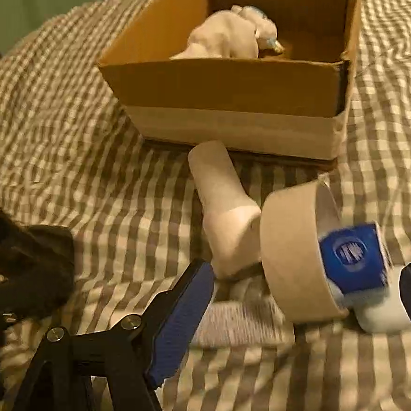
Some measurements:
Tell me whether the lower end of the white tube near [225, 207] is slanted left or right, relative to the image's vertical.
right

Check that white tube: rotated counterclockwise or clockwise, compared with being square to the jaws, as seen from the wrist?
counterclockwise

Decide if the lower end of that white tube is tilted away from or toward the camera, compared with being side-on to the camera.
toward the camera

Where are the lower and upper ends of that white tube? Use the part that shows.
[247, 271] and [205, 142]

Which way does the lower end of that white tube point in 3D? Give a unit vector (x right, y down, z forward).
(0.24, 0.83, -0.50)

